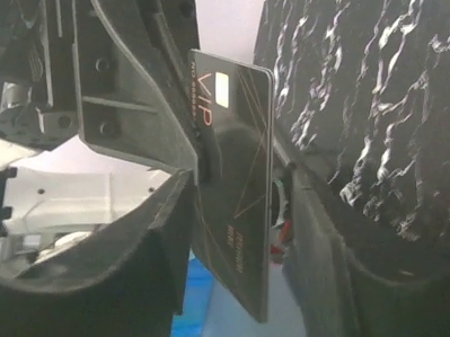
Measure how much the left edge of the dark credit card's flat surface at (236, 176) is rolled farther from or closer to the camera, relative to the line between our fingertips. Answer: 59° farther from the camera
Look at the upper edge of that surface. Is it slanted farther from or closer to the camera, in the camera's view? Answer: Closer to the camera
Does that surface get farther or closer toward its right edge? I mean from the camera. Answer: Closer
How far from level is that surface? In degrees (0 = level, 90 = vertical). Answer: 17°
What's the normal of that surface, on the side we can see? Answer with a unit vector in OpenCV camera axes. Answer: x=-0.88, y=0.17, z=-0.45
